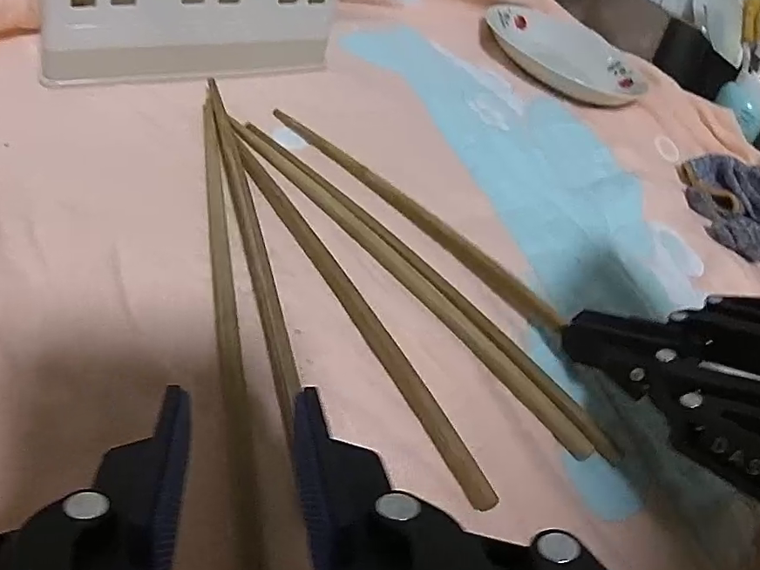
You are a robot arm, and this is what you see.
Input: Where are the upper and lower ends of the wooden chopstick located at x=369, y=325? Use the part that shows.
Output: x=237, y=146 and x=492, y=507
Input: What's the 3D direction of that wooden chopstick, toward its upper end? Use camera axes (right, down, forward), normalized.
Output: (-0.55, -0.71, 0.43)
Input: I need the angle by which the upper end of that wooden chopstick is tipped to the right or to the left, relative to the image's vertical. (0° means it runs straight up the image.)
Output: Left by 35°.
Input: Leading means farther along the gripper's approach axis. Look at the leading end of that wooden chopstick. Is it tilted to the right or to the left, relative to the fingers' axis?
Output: Left.
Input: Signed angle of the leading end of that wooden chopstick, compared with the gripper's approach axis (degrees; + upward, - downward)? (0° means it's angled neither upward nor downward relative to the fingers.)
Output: 35
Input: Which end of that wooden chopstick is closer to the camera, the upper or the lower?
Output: Lower.
